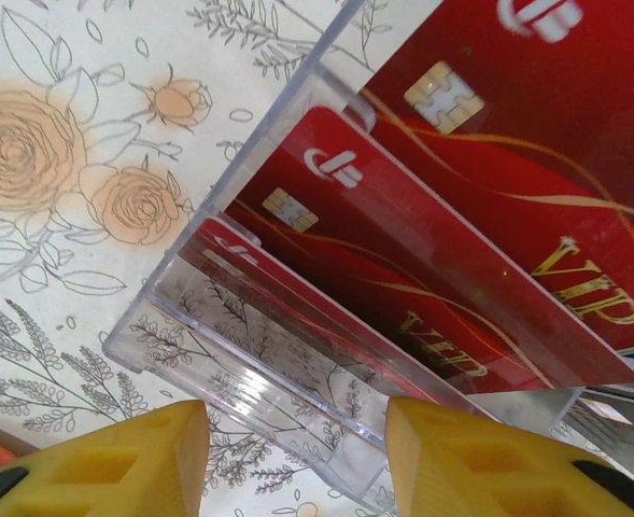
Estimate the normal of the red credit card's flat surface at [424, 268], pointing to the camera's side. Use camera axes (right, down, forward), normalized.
x=-0.35, y=0.75, z=-0.56

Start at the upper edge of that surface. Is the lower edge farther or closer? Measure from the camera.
farther

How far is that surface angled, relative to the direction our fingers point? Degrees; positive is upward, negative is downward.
-29

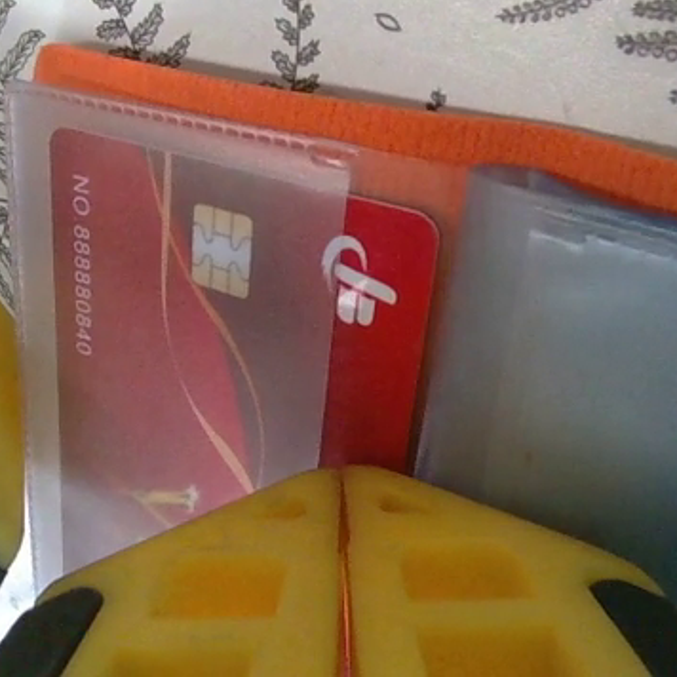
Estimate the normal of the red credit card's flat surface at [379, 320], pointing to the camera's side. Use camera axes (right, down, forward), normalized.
x=-0.44, y=0.37, z=-0.82

